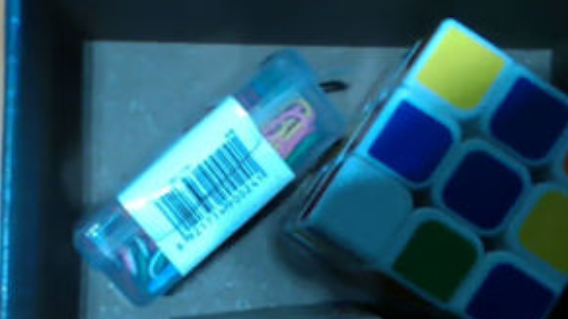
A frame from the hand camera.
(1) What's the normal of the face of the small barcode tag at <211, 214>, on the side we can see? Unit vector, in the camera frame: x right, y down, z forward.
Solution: [0.34, 0.14, -0.93]
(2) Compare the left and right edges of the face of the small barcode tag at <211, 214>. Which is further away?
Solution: right
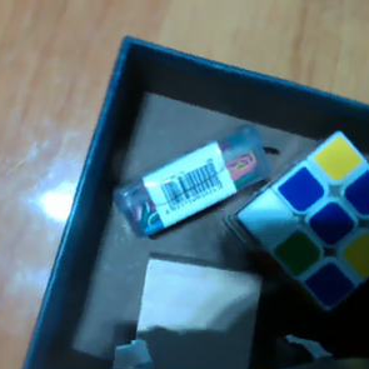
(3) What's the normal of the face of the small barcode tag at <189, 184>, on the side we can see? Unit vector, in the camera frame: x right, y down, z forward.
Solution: [0.18, -0.03, -0.98]
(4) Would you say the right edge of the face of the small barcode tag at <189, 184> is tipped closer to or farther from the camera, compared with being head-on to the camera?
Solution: farther
